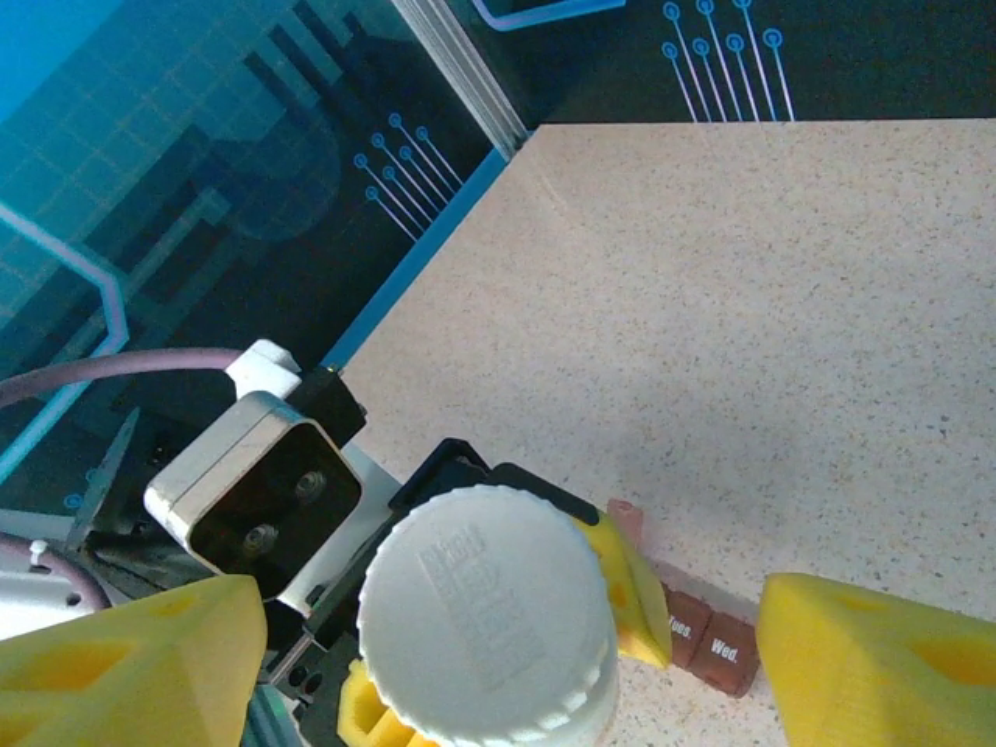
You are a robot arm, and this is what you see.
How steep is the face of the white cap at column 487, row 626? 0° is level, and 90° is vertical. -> 32°
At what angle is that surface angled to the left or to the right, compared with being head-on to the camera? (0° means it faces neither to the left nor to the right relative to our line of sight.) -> to the left by 4°
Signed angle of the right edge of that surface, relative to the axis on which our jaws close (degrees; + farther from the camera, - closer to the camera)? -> -2
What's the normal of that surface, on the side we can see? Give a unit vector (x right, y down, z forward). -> (-0.05, -0.48, -0.87)
